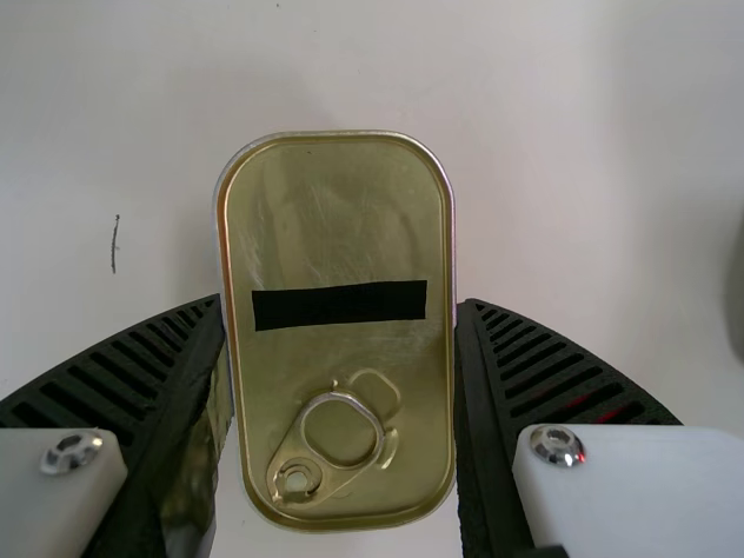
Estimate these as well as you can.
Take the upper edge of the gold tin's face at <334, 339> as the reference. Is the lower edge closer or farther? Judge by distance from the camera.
farther

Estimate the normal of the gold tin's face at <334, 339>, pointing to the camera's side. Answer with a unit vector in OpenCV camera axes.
[0.07, 0.11, -0.99]

